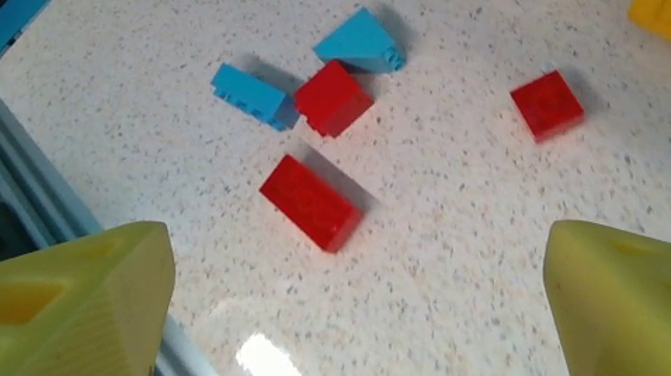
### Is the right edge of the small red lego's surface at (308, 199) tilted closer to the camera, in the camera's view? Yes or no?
yes

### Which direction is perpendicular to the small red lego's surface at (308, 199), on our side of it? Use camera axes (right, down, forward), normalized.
(-0.35, -0.17, -0.92)

